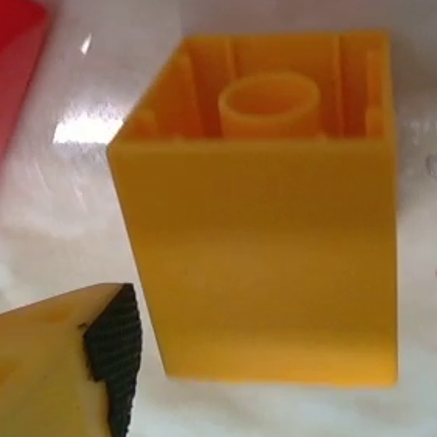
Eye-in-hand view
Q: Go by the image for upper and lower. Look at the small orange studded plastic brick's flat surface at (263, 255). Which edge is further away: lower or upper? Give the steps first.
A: Normal (right, down, forward): x=-0.21, y=0.60, z=-0.77
Result: lower
